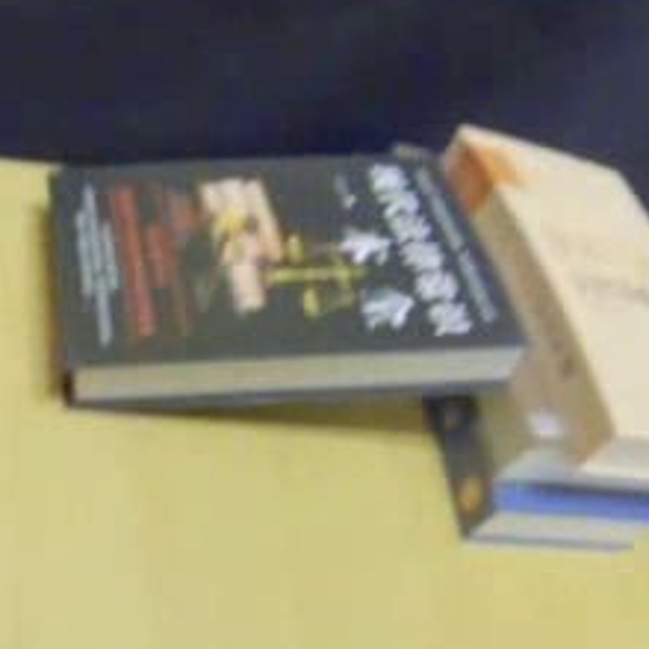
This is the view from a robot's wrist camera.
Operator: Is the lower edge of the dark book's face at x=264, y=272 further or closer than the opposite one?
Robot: closer
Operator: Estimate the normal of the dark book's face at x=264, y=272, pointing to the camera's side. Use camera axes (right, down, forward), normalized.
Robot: x=0.16, y=-0.63, z=-0.76
